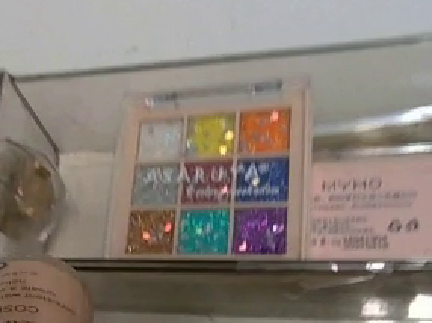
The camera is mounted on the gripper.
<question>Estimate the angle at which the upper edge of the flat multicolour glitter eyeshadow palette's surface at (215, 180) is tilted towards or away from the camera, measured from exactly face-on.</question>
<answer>25° away</answer>
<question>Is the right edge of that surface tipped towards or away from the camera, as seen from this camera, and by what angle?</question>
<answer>10° towards</answer>
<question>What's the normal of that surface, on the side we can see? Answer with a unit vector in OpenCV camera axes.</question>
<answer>[-0.16, -0.44, -0.88]</answer>
